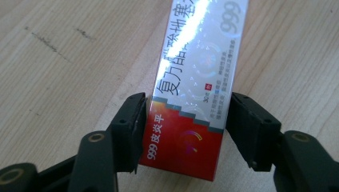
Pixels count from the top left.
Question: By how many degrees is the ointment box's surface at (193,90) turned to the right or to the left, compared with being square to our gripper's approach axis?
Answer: Left by 4°.

